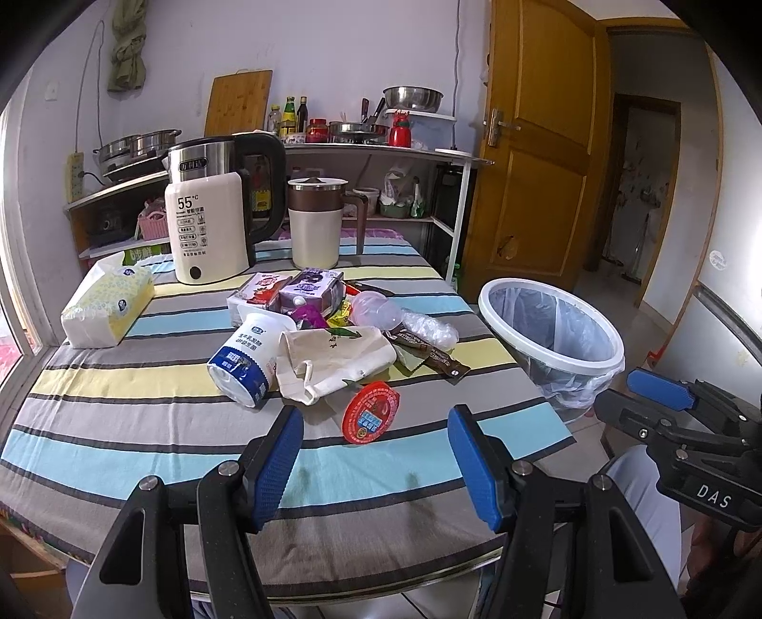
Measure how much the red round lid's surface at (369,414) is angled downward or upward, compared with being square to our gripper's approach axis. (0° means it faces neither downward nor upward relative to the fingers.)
Down by 4°
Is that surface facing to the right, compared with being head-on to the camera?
Yes
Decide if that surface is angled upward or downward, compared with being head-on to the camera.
Down
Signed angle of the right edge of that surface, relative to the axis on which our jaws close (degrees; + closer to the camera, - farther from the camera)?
-39
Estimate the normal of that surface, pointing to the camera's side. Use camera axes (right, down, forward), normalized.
[0.64, 0.21, -0.74]
